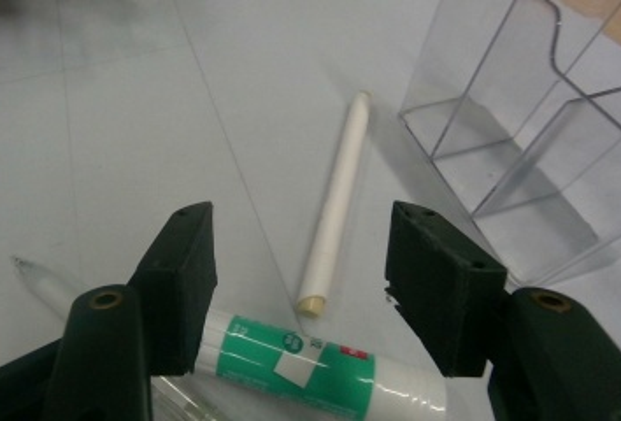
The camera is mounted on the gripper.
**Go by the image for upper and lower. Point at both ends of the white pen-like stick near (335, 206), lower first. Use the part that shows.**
(306, 316) and (365, 92)

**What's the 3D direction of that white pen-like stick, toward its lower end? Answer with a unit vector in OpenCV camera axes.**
x=-0.24, y=0.80, z=-0.54

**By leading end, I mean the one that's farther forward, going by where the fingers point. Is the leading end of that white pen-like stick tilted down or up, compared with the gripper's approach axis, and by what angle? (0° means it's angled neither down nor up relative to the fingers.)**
40 deg up

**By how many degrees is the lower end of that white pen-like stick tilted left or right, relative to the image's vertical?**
15 deg left

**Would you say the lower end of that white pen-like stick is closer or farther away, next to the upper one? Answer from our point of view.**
Closer

